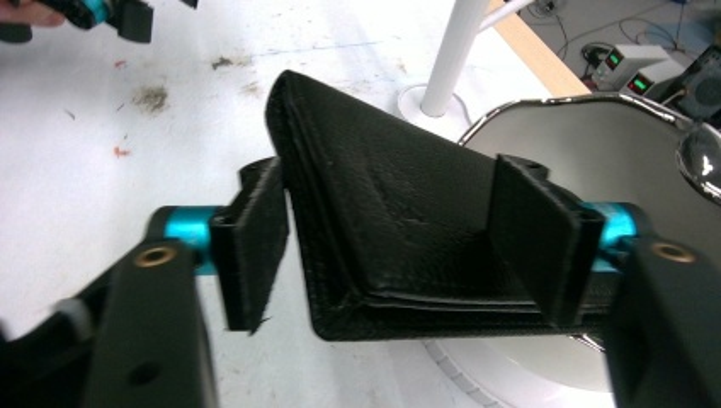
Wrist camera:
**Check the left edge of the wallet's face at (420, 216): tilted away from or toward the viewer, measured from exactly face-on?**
Toward

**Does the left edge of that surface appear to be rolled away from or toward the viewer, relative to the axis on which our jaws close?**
Toward

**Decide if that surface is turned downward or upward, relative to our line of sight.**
Up

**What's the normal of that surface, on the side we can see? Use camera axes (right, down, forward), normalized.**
x=0.36, y=-0.66, z=-0.66

